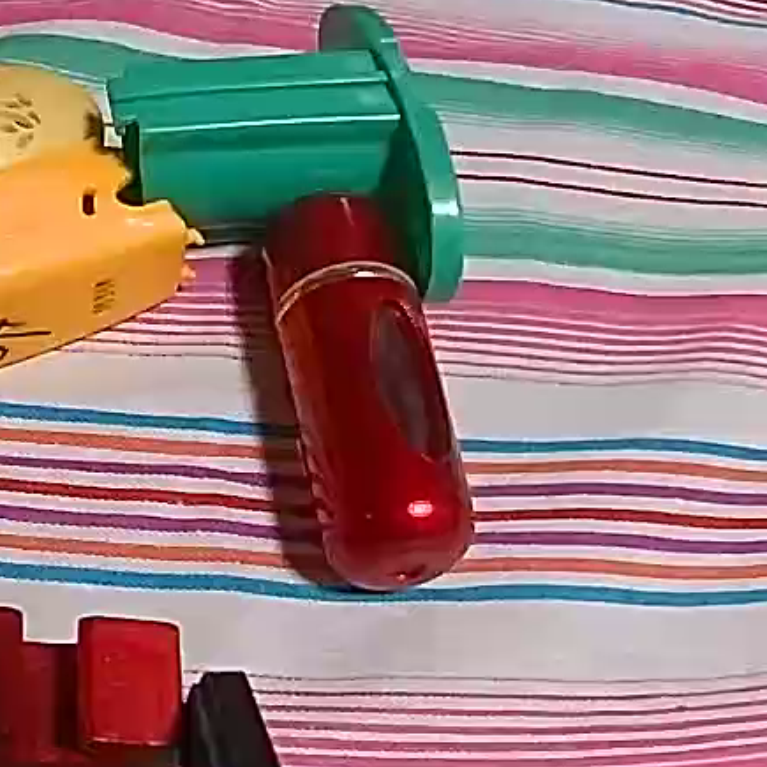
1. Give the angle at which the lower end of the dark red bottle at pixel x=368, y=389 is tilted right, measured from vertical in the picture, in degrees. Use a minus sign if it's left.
11
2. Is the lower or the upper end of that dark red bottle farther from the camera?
the upper end
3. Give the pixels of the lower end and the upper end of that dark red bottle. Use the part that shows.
x=403, y=587 and x=325, y=193
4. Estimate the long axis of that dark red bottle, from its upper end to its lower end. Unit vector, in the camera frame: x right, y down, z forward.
[0.18, 0.85, -0.49]
